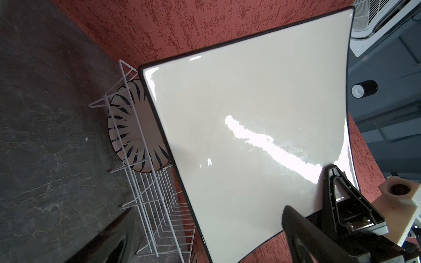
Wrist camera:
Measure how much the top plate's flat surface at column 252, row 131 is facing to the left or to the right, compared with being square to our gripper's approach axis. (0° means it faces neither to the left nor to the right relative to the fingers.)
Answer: 18° to the right
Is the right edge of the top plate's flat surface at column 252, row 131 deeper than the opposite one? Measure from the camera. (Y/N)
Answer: Y
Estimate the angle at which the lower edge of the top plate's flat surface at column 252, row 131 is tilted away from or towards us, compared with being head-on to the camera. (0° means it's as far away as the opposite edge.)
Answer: 13° away from us
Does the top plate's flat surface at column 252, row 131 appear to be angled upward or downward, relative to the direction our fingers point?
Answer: upward
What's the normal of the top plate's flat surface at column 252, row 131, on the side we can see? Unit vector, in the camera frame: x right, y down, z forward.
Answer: [0.31, 0.18, -0.93]
